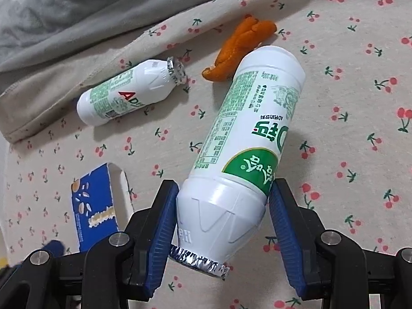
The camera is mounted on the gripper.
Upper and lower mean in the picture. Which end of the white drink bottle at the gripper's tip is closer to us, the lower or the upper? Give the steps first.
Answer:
Ends: lower 194,270; upper 279,47
Axis, upper to lower (right, down, forward): x=-0.38, y=0.86, z=-0.34
Result: the lower end
